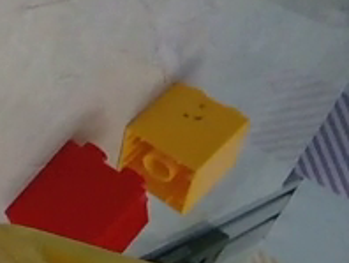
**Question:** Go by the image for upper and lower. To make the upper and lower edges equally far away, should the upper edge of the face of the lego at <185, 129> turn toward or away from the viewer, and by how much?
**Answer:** Turn it toward the viewer by 38 degrees.

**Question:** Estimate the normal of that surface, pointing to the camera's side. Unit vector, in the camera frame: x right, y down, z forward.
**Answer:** [0.25, -0.60, -0.76]

